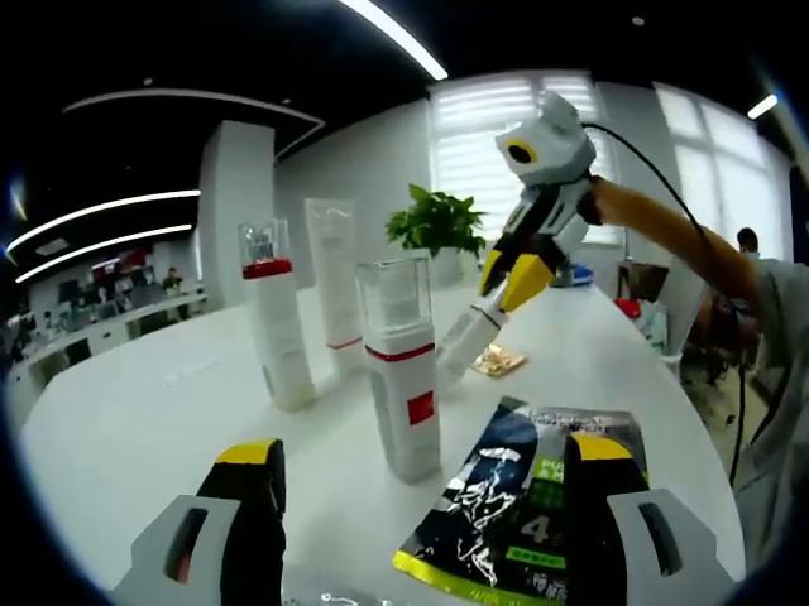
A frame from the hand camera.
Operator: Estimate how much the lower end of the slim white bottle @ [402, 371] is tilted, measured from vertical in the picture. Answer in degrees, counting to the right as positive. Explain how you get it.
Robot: Ends: lower [416, 481]; upper [390, 260]
Result: 7
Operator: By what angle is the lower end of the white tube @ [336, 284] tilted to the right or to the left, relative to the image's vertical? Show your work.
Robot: Ends: lower [348, 372]; upper [330, 195]
Result: right by 6°
